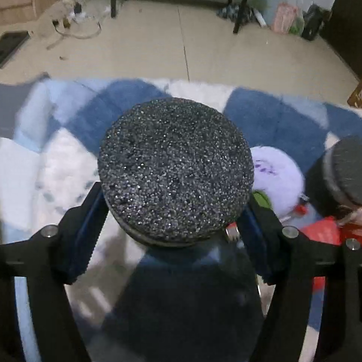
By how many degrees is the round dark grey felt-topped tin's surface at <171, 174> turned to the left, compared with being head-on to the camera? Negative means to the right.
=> -4
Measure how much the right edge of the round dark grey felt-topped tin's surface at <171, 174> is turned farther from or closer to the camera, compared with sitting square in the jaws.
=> farther from the camera by 1°
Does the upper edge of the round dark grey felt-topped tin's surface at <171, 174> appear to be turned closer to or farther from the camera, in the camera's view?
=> farther from the camera
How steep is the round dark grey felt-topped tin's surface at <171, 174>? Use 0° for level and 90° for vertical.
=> 4°
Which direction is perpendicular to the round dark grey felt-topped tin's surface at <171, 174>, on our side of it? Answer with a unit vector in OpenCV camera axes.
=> x=0.10, y=-0.34, z=-0.93
